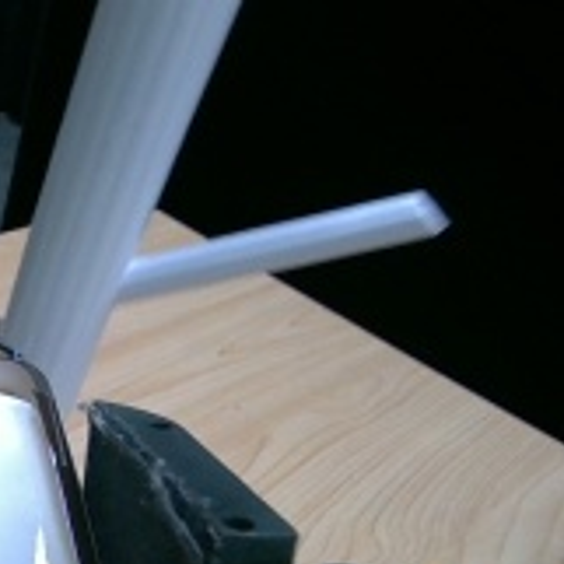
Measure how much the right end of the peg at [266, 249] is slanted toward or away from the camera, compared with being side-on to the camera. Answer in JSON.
{"direction": "toward", "degrees": 3}

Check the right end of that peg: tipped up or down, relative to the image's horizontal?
Up.

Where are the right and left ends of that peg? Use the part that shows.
[445, 210] and [117, 282]

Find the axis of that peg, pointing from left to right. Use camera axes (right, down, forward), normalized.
x=0.98, y=-0.17, z=-0.05

